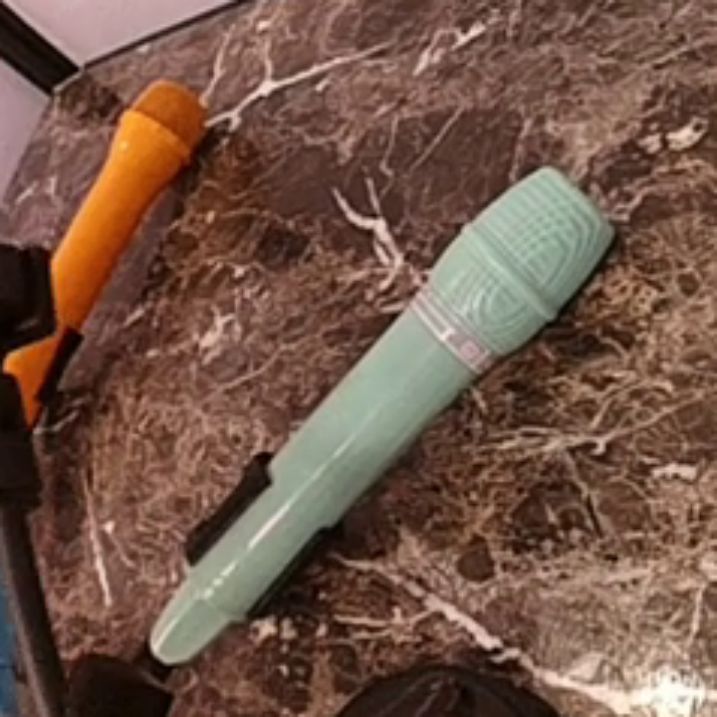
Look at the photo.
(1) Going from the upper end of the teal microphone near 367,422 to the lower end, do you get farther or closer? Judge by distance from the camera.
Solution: Farther
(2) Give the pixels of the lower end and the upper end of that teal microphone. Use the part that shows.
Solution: 160,660 and 583,195
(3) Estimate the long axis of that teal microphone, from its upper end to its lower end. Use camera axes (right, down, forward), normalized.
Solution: [-0.68, 0.71, 0.19]
